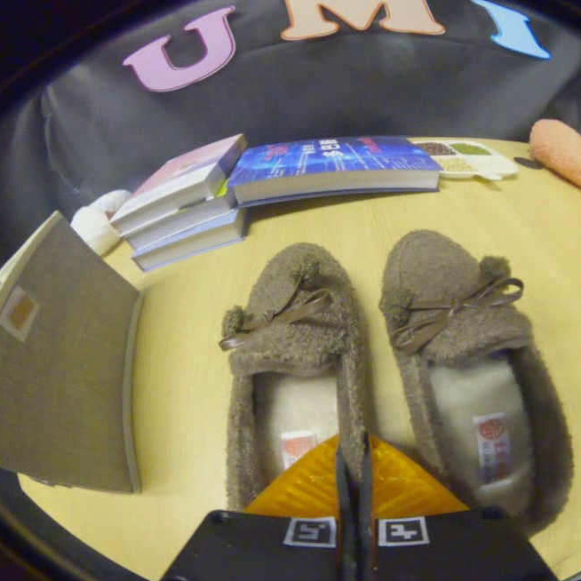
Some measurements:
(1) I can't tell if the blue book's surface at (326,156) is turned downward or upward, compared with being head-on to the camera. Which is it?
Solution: up
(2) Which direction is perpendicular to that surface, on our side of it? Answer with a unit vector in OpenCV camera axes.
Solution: [-0.17, -0.63, -0.76]
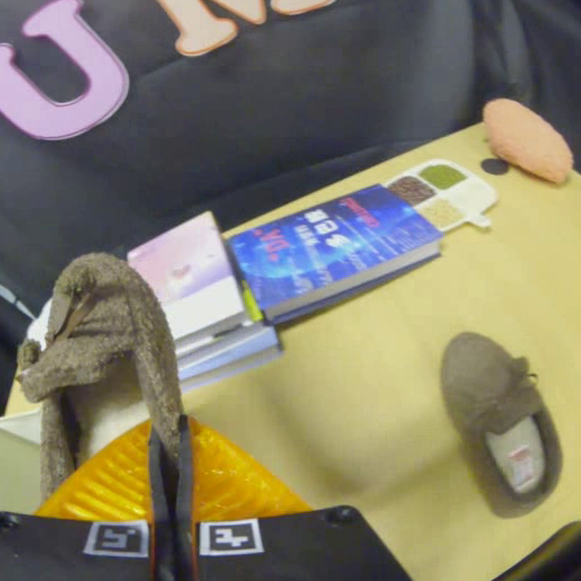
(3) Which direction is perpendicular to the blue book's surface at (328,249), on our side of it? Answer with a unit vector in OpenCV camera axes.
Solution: [-0.16, -0.66, -0.74]
